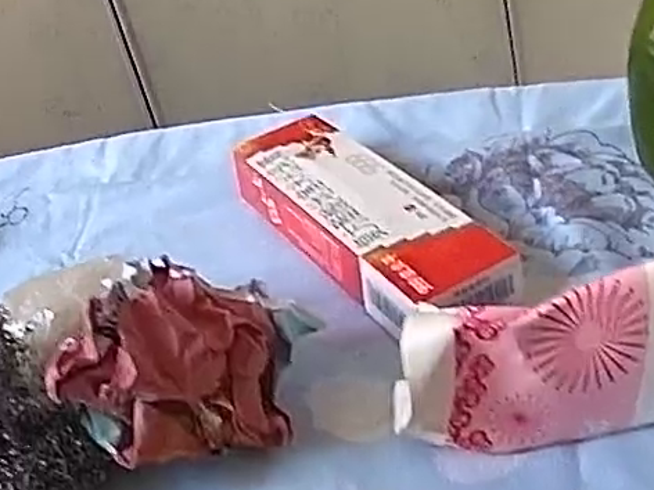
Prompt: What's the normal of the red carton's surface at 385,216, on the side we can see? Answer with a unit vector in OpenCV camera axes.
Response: [-0.18, -0.79, -0.58]

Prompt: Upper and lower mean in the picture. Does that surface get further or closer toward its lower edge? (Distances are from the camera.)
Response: Closer.

